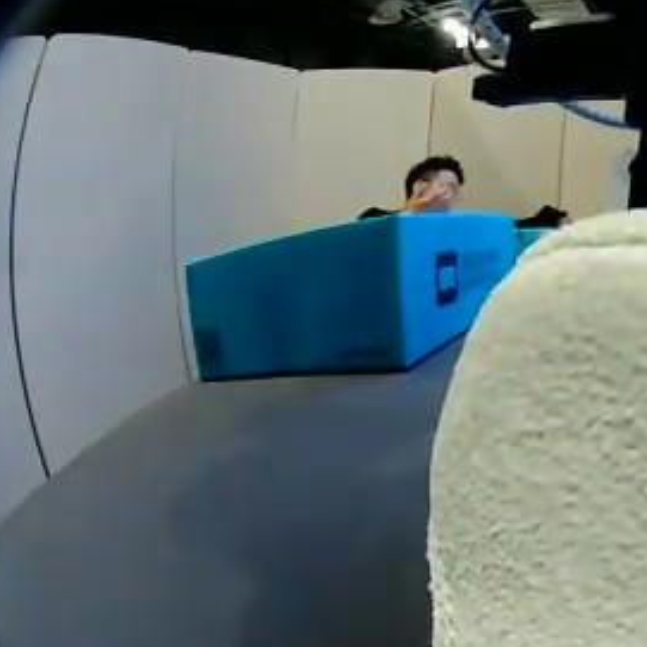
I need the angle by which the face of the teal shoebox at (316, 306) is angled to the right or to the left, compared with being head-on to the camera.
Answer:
to the left by 37°
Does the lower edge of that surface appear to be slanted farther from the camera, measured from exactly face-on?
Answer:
yes
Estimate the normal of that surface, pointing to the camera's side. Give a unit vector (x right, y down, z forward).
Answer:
[-0.57, 0.24, -0.79]
